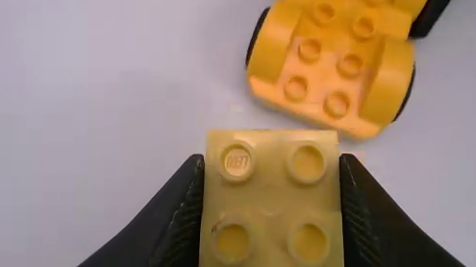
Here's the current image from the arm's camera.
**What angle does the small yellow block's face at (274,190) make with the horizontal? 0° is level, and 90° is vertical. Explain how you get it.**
Normal (right, down, forward): (-0.09, -0.06, -0.99)
Up: (-0.05, -0.13, -0.99)
Result: 5°

